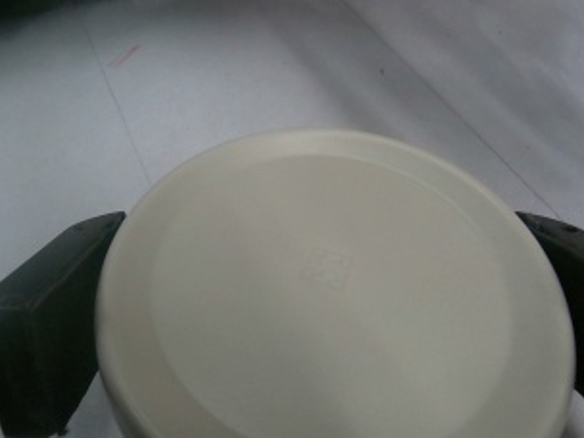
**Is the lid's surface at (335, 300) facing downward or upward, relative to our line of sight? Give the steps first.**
Normal (right, down, forward): x=0.04, y=-0.55, z=-0.83
Result: up

